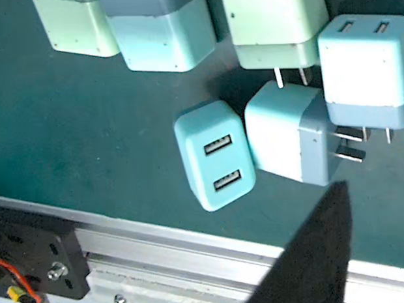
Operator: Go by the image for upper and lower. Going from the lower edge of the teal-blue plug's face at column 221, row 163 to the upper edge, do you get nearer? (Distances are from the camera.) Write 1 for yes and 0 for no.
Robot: 1
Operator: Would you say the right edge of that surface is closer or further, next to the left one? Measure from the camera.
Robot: Further.
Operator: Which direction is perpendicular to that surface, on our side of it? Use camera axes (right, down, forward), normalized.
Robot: x=0.23, y=0.26, z=-0.94
